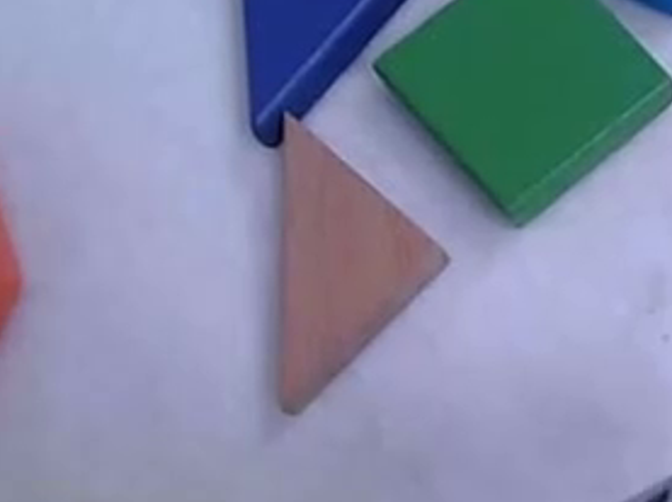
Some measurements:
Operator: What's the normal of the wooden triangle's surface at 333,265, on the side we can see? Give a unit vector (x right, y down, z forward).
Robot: (-0.35, -0.27, -0.90)
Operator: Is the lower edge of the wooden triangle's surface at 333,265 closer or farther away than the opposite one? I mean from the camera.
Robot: Closer
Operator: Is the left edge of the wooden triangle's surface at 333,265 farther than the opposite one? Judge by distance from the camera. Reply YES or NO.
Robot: YES
